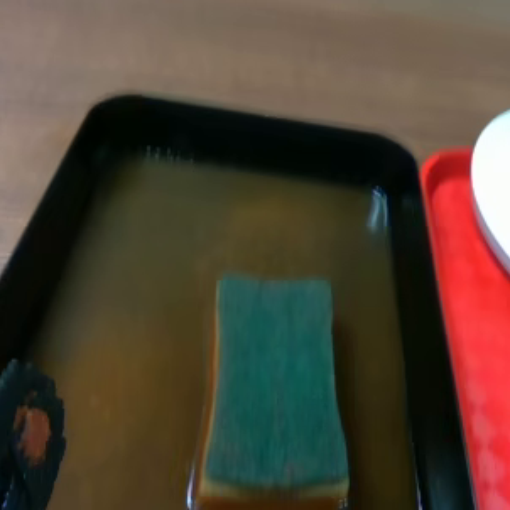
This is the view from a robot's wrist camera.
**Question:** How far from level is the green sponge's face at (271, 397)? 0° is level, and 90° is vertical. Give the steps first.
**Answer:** Normal (right, down, forward): [0.09, -0.64, -0.77]
Up: [0.10, -0.64, -0.76]
Result: 1 degree

